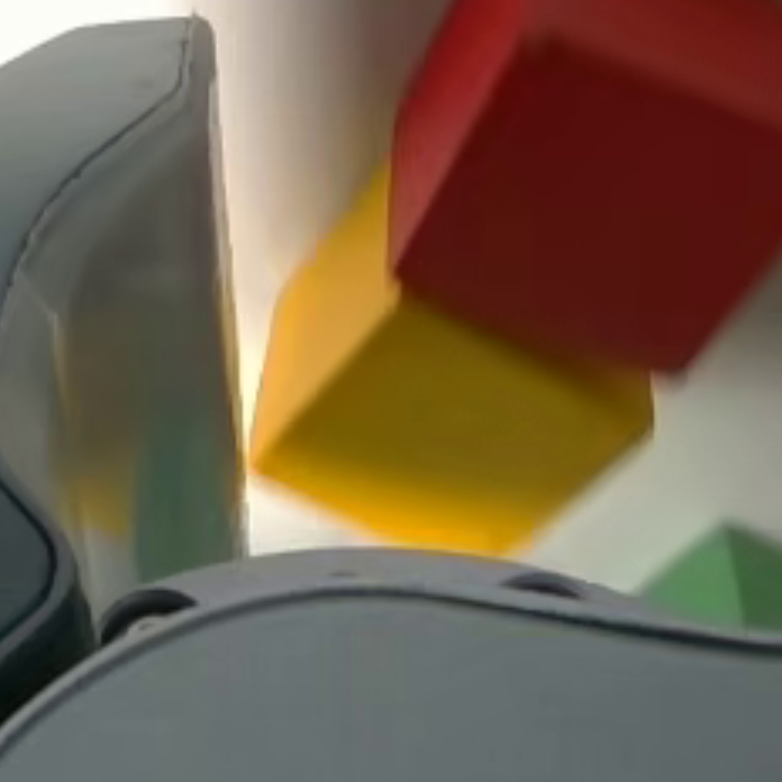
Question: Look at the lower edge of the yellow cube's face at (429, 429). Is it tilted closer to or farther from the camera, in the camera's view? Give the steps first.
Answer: Normal (right, down, forward): (-0.04, 0.69, -0.72)
Result: farther

